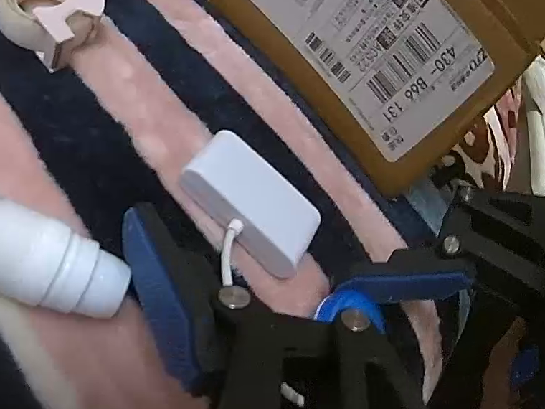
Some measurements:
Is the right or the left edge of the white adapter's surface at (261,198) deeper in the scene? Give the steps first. Normal (right, down, forward): (0.54, -0.44, -0.71)
Result: The right edge.
